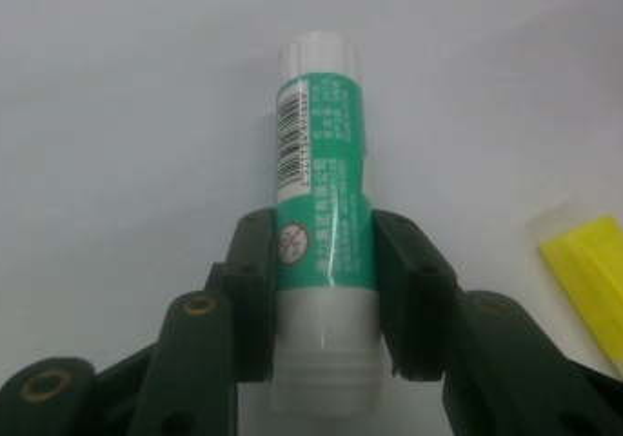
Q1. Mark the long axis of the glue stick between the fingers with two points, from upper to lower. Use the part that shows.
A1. (x=318, y=32) and (x=330, y=415)

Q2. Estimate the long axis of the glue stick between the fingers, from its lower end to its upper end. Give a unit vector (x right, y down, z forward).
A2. (-0.02, -0.97, 0.22)

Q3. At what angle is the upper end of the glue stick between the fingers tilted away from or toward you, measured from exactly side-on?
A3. 15 degrees away from me

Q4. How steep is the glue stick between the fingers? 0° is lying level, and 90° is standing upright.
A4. 5 degrees

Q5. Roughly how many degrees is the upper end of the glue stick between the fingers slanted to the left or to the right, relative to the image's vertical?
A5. 2 degrees to the left

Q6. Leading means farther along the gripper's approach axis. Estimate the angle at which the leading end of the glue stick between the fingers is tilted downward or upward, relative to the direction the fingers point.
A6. 60 degrees upward

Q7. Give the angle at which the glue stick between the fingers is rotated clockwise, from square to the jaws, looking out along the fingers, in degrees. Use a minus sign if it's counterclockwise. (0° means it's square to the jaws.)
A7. 0

